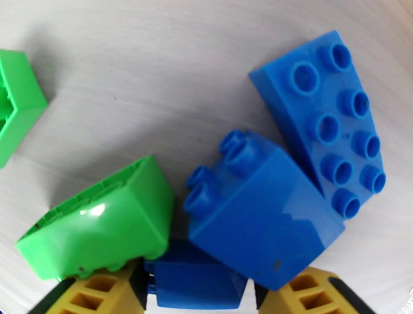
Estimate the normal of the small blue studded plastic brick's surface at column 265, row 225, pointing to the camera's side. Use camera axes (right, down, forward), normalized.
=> [0.09, 0.21, -0.97]
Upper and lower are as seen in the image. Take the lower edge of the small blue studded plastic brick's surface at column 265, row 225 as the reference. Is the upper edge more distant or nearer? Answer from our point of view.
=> nearer
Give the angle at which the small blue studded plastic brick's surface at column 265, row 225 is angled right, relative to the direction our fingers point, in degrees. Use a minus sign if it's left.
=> 5
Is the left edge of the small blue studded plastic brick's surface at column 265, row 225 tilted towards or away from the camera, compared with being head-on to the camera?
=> towards
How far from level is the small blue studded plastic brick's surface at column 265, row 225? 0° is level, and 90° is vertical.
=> 4 degrees
